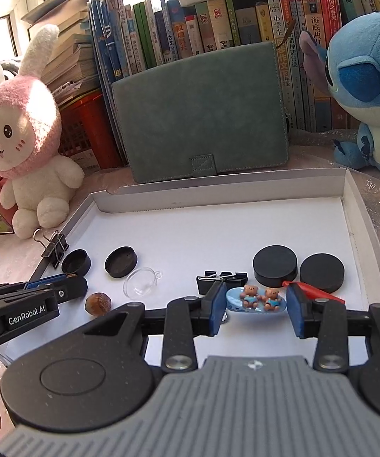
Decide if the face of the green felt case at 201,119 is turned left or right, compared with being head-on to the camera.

Left.

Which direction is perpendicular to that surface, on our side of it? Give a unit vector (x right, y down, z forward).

(-0.32, 0.49, -0.81)

